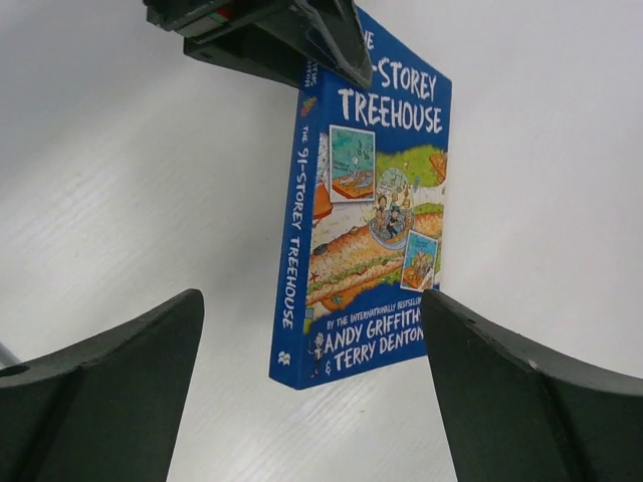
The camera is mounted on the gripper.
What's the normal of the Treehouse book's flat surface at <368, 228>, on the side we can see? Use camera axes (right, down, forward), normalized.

x=0.72, y=0.01, z=-0.69

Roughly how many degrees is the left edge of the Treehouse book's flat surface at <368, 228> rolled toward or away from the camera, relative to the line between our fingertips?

45° toward the camera

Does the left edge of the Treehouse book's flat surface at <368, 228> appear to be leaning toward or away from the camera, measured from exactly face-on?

Toward the camera

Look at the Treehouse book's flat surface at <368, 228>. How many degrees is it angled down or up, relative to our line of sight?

1° up

